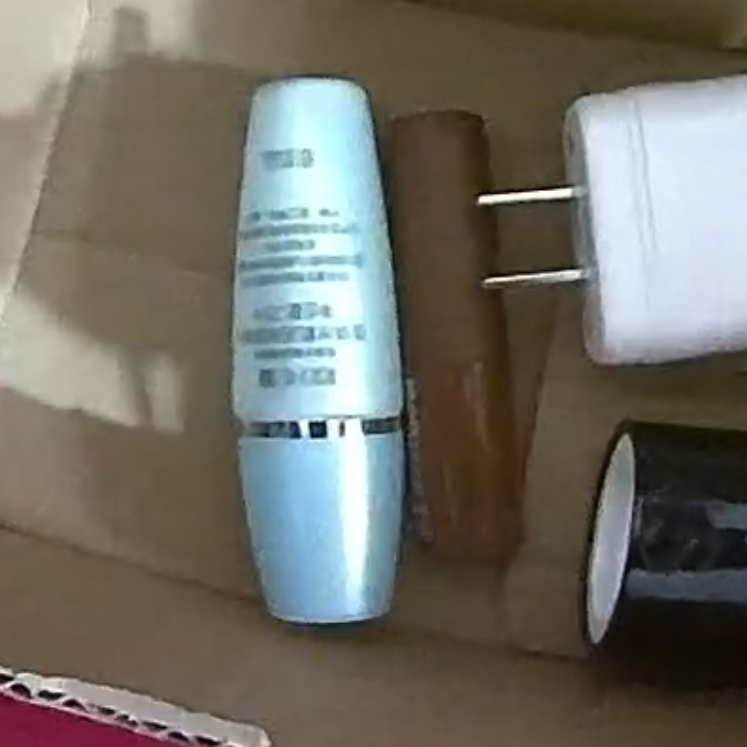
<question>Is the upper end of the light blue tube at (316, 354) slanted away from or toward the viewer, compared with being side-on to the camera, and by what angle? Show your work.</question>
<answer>Ends: upper (303, 78); lower (335, 625)
Axis, lower to upper (right, down, forward): [-0.06, -1.00, 0.00]
Result: Away from the viewer by 1 degree.</answer>
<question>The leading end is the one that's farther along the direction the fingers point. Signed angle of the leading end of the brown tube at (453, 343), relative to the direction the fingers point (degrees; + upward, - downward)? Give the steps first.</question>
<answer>Ends: upper (430, 111); lower (478, 572)
Axis, lower to upper (right, down, forward): [-0.09, -0.99, -0.11]
Fingers: [0.05, -0.68, 0.73]
Result: 54</answer>
